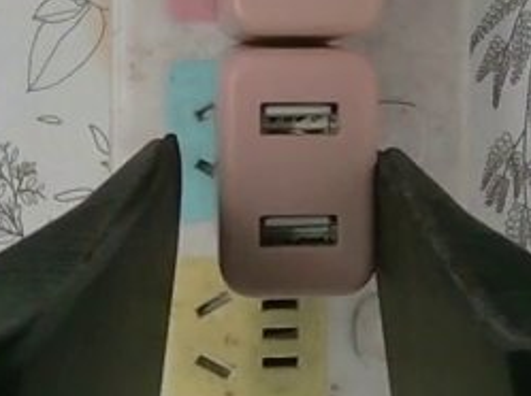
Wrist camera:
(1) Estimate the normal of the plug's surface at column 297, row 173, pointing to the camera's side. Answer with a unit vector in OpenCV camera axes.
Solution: (0.07, 0.18, -0.98)
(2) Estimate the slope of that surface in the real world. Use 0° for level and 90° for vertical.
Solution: 1°
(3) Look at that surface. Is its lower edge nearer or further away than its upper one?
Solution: further away
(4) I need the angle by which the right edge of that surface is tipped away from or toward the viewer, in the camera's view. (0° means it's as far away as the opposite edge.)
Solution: 6° away from the viewer
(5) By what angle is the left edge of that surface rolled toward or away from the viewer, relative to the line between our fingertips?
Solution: 6° toward the viewer
